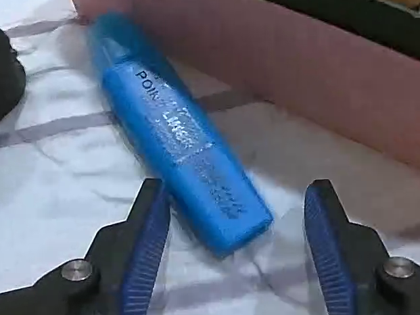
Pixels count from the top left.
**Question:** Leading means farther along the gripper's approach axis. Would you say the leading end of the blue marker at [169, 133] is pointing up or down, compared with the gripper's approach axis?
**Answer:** up

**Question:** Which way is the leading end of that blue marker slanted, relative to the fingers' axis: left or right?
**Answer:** left

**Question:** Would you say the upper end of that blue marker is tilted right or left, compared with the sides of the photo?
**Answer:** left

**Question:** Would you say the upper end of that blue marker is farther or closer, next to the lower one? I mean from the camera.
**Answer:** farther

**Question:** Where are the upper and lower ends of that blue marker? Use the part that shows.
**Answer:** [96, 19] and [247, 244]

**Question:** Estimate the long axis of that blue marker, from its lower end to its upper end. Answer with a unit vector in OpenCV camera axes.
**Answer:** [-0.54, -0.75, 0.39]

